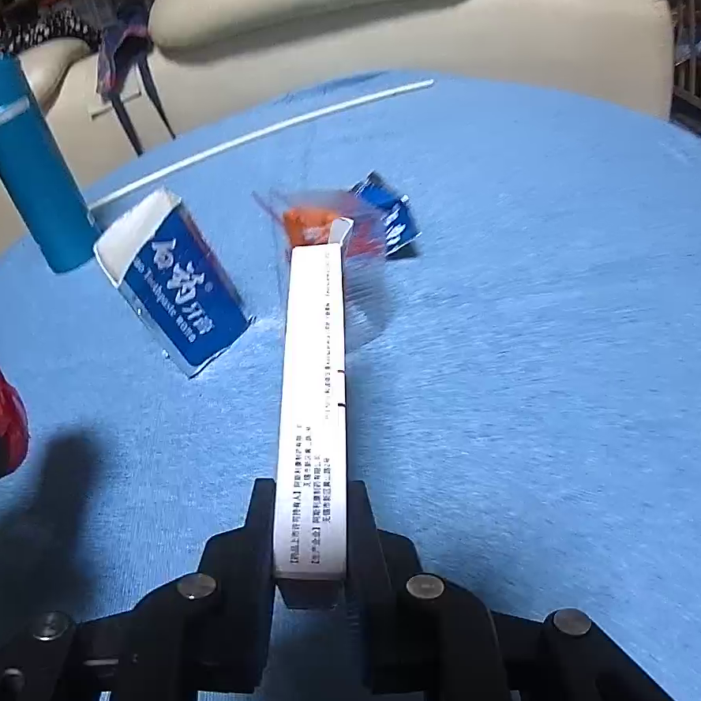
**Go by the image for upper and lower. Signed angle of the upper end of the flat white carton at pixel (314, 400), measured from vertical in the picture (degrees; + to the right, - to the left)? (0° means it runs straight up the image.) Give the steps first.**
Ends: upper (319, 219); lower (307, 580)
Result: 2

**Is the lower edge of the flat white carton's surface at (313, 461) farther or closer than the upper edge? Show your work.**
Normal (right, down, forward): [0.05, -0.59, -0.80]
Result: Closer.

